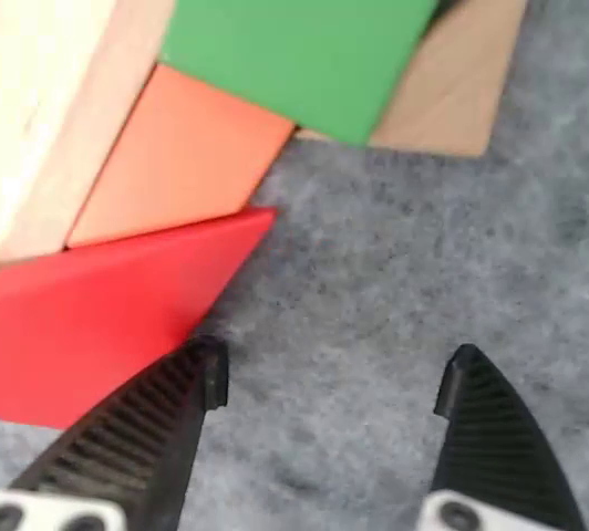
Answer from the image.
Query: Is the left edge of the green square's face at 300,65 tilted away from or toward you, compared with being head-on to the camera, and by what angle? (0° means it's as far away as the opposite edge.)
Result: Toward by 5 degrees.
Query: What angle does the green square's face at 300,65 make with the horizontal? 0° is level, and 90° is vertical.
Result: 1 degree.
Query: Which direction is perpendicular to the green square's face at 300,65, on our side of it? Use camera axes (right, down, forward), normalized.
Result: (0.07, 0.39, -0.92)
